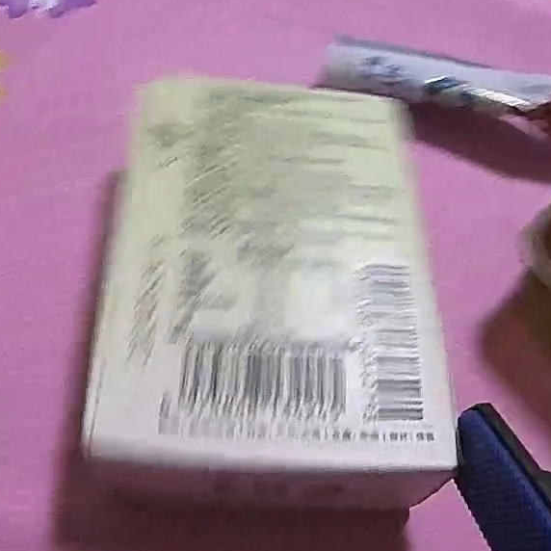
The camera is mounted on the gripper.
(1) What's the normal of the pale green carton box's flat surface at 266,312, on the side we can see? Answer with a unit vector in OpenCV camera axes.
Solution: [0.13, -0.59, -0.80]
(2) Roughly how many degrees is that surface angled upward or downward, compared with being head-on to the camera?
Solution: 33° upward
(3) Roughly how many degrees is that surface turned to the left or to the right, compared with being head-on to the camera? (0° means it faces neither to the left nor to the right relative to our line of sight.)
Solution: 8° to the right
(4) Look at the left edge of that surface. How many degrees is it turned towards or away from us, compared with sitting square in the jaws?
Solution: 1° towards us
